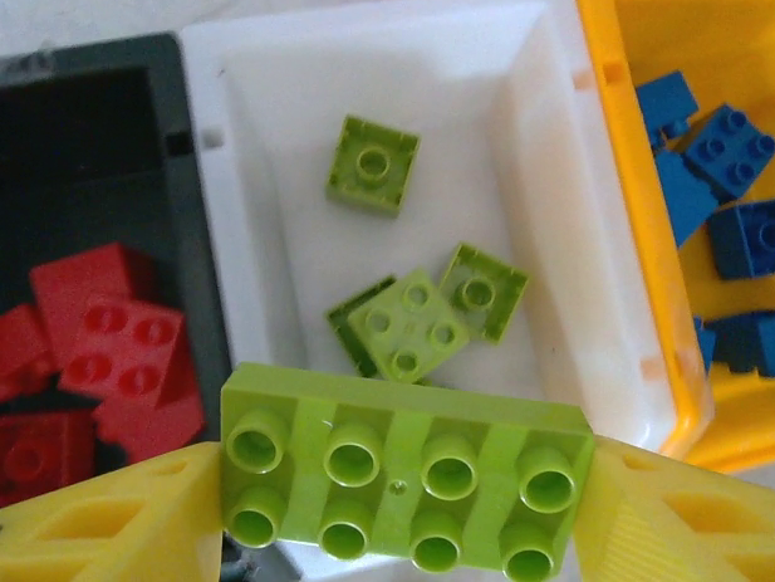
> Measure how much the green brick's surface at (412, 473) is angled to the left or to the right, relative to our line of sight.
0°.
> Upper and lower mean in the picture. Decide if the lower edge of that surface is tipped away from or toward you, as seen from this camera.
Away.
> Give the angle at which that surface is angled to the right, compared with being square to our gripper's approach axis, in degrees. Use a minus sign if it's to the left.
-2
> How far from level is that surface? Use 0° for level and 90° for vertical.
20°.
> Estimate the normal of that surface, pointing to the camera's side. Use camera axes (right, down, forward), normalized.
(-0.05, 0.26, -0.96)
